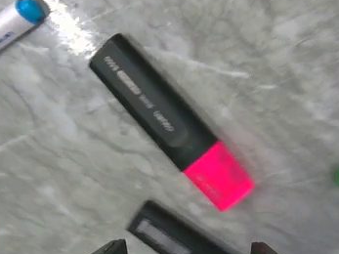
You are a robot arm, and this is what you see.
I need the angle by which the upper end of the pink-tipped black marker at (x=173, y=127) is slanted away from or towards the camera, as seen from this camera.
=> Towards by 1°
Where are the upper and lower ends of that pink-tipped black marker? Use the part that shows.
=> (x=101, y=47) and (x=240, y=201)
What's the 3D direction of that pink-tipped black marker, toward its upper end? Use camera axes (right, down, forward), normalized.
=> (-0.68, -0.74, -0.01)
